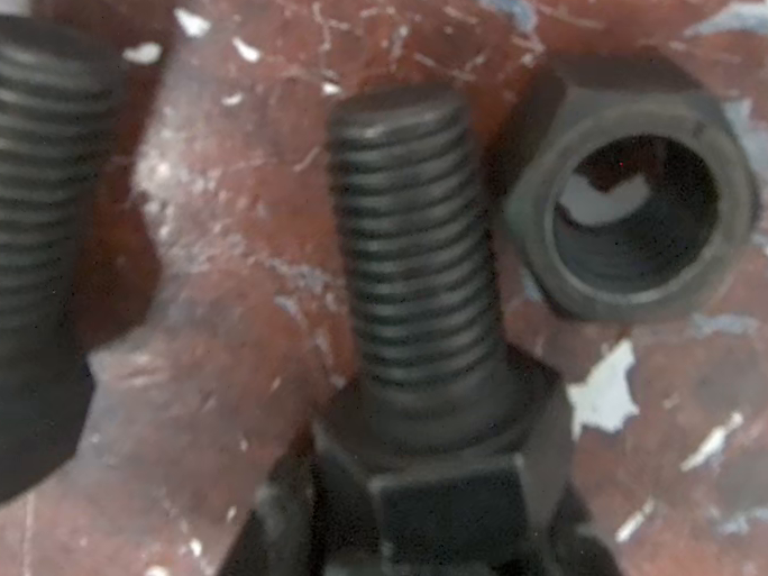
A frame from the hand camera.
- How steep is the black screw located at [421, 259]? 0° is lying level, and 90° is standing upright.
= 9°
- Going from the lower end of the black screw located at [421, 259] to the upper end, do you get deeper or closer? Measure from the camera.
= Closer
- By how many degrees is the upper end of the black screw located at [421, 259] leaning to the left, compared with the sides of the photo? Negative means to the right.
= 8
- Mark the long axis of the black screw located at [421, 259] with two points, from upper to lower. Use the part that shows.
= [396, 87] and [449, 449]
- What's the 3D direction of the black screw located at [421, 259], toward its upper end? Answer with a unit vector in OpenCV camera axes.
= [-0.16, -0.91, -0.39]
